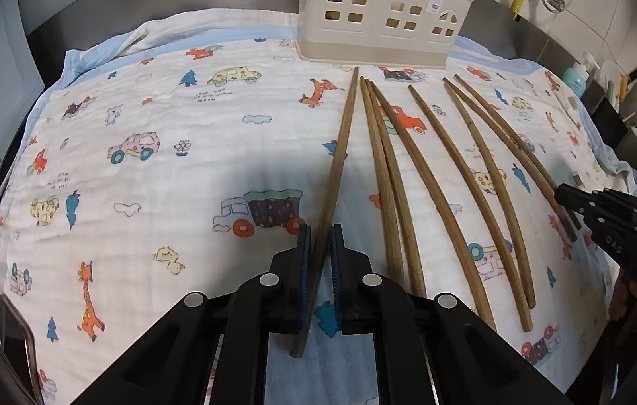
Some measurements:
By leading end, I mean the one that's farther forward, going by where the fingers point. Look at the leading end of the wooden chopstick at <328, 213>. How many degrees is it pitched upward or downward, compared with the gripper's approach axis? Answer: Up by 39 deg
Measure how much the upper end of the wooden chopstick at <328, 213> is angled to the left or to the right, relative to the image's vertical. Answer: Right by 11 deg
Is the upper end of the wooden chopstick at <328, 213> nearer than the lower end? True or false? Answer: False
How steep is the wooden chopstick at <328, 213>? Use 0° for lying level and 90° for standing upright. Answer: 1 deg
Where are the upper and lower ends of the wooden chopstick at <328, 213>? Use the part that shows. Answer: <355, 66> and <297, 357>
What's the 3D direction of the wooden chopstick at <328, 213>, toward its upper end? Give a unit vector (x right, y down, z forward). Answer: x=0.20, y=-0.86, z=0.47
